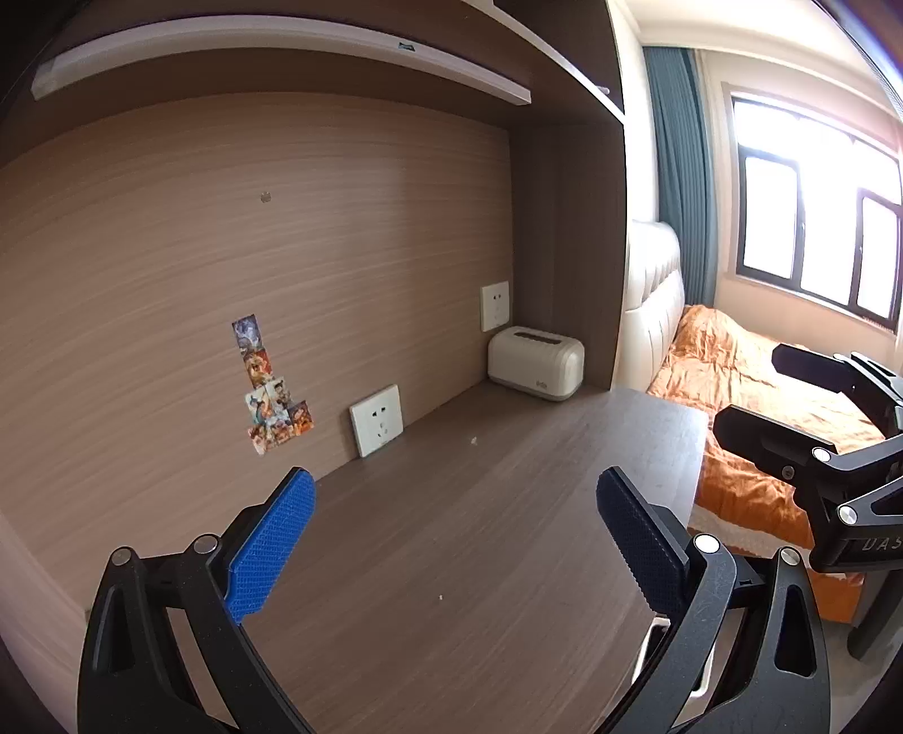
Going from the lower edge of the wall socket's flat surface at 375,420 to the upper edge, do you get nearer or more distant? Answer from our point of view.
nearer

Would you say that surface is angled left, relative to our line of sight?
no

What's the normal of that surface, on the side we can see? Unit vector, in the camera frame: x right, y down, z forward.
x=0.77, y=0.23, z=-0.60

